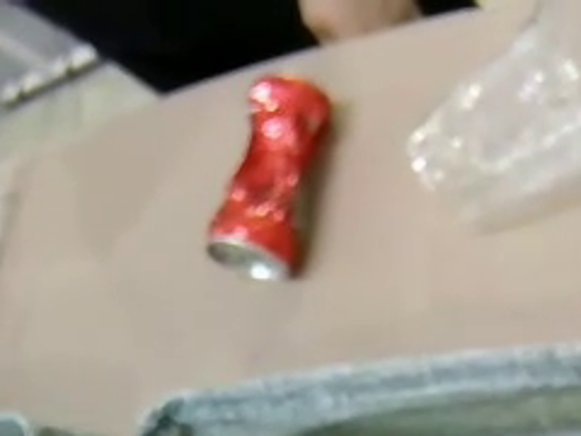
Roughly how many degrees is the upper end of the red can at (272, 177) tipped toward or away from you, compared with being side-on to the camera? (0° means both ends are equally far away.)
Away from me by 24 deg

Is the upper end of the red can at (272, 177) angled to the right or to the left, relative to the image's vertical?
To the right

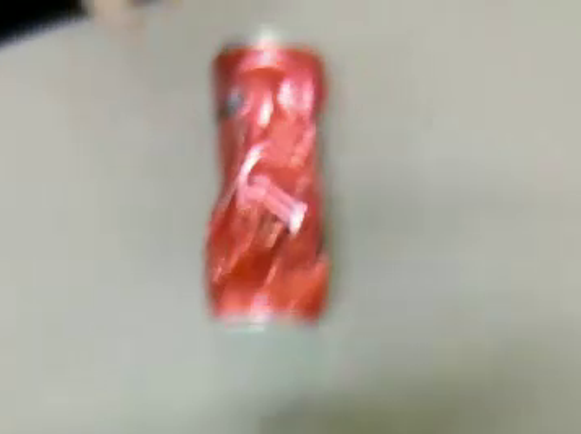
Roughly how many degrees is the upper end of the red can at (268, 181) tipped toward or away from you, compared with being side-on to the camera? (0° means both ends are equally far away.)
Away from me by 9 deg

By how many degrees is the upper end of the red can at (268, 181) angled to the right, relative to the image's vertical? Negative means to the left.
1

